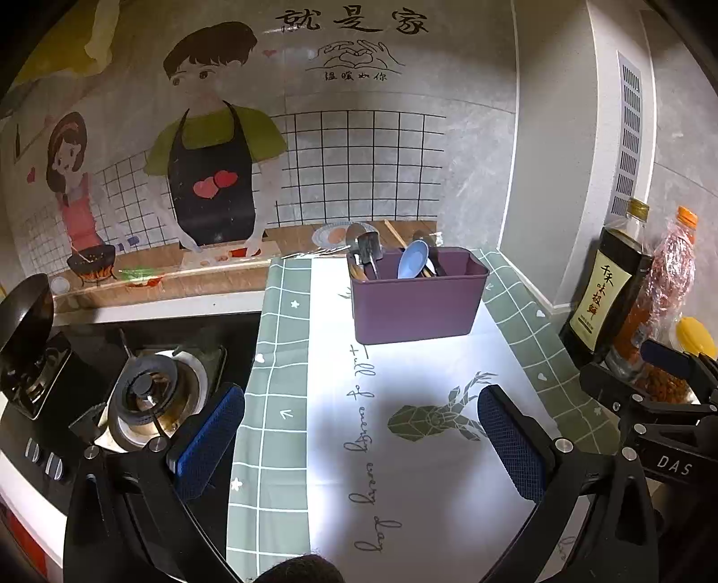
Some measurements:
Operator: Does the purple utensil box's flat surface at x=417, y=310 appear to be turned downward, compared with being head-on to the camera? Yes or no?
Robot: yes
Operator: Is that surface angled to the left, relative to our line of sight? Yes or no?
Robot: no
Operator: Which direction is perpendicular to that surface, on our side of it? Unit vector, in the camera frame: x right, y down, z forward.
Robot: (0.11, 0.55, -0.83)
